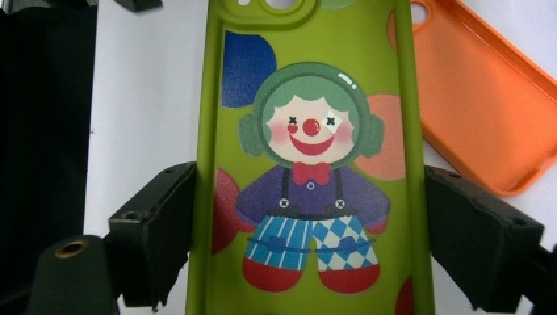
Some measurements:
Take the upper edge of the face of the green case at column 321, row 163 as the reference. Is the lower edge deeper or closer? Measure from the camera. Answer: closer
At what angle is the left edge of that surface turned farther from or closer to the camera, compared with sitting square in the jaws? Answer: 1 degree farther
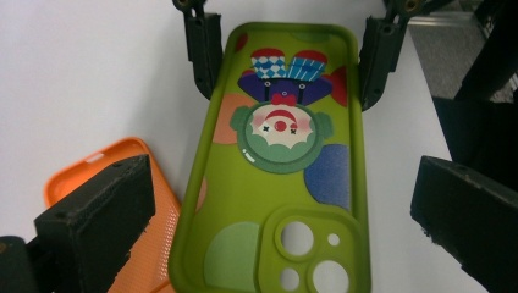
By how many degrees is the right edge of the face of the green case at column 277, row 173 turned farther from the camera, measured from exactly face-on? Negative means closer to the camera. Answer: 0
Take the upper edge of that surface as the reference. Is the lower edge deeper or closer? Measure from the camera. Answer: closer
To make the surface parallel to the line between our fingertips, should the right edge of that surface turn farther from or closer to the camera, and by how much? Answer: turn it 4 degrees farther from the camera
